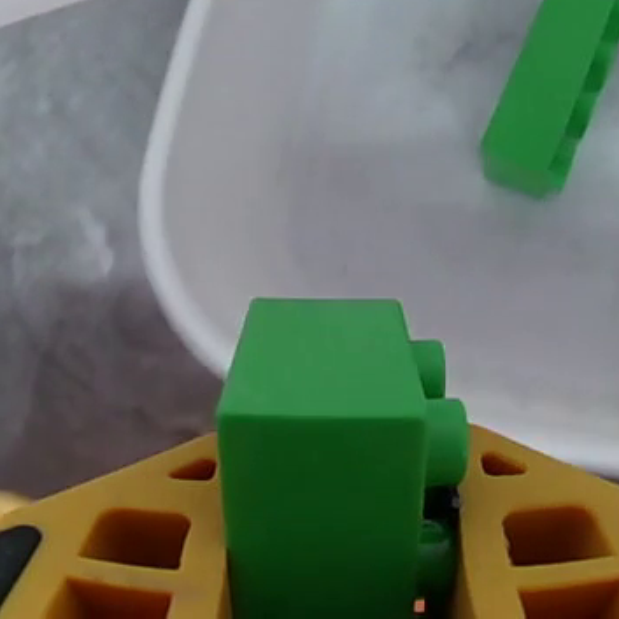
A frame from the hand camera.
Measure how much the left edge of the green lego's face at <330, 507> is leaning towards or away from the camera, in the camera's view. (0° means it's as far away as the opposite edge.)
1° away.
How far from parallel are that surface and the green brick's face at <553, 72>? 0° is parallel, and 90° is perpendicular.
26°.
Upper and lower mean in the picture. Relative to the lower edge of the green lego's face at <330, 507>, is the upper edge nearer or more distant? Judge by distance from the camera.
Nearer.
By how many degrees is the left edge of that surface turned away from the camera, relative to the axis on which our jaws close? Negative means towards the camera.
0
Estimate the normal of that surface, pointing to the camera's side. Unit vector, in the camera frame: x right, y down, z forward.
(-0.04, 0.32, -0.95)
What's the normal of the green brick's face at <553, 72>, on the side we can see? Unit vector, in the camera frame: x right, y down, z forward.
(-0.24, -0.07, -0.97)
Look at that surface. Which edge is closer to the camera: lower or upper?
Lower.
